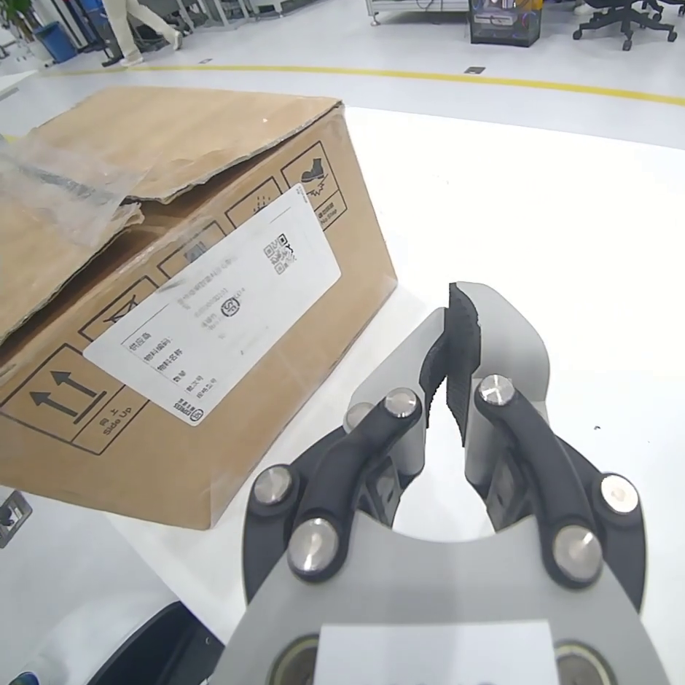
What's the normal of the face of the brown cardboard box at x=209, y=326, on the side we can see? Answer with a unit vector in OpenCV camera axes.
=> [0.73, 0.37, -0.58]
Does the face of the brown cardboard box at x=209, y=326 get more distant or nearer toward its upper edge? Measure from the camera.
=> nearer
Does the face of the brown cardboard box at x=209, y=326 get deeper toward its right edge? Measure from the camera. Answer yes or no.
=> yes
